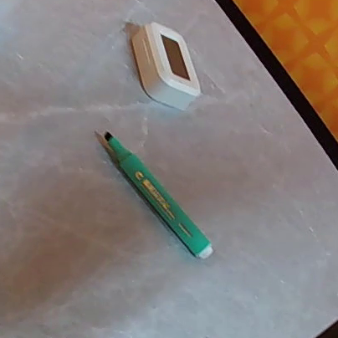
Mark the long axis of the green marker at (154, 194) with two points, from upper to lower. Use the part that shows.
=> (102, 132) and (207, 256)
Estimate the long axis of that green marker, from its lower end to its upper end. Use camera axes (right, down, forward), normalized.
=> (-0.65, -0.76, 0.05)
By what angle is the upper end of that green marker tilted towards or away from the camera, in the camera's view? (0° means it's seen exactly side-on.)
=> 2° away
